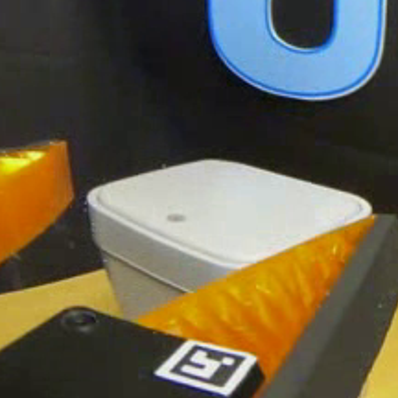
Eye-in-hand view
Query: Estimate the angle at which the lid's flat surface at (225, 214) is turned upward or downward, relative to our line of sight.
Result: Upward by 64 degrees.
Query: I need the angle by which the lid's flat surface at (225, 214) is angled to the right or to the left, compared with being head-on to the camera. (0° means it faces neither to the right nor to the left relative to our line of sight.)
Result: To the left by 3 degrees.
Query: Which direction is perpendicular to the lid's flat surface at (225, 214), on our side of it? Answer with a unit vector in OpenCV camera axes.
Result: x=-0.03, y=-0.91, z=-0.41
